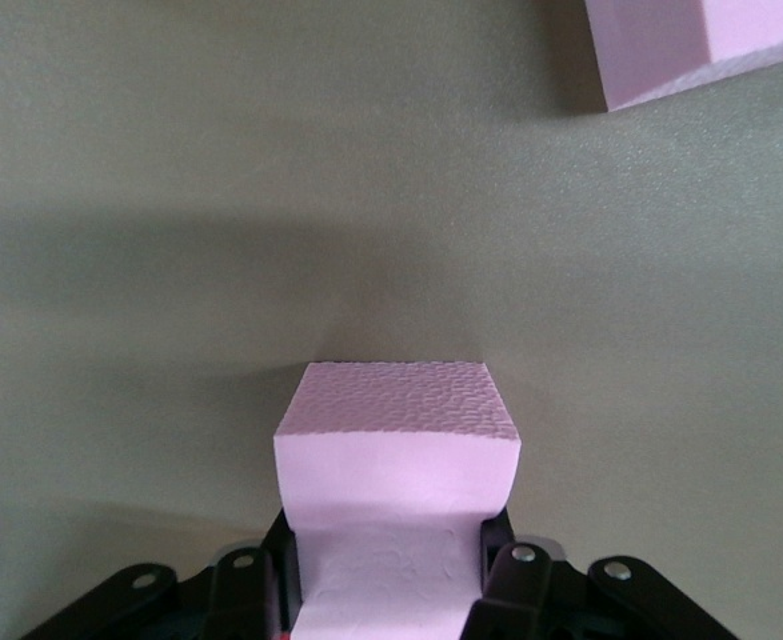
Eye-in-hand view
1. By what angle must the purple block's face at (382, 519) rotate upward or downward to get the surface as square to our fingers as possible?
turn it up by 2°
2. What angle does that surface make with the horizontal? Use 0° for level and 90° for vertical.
5°
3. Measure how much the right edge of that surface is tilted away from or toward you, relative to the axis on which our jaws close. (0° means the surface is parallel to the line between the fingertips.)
away by 4°
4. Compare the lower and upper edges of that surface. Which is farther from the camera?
lower
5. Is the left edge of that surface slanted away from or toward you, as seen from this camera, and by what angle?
away by 1°
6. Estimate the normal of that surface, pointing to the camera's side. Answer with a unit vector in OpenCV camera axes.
(0.00, 0.15, -0.99)
